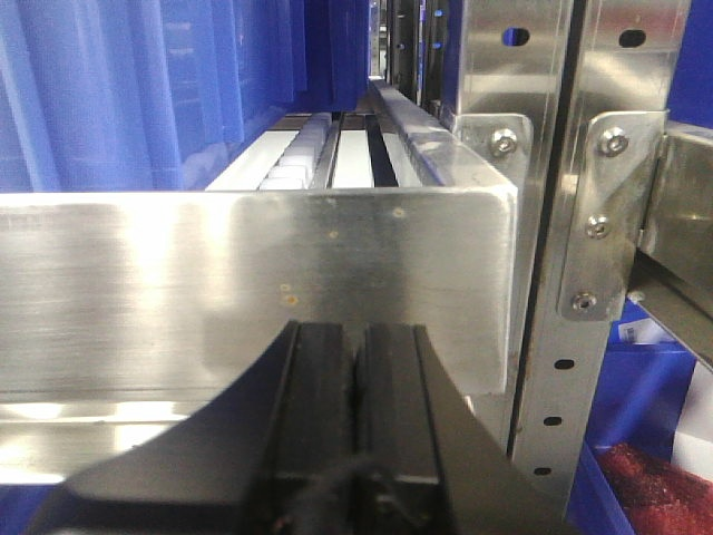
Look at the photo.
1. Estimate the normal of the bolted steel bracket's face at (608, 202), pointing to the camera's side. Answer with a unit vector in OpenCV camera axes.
x=-0.02, y=0.52, z=-0.85
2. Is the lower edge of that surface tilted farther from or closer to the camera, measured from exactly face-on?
Farther
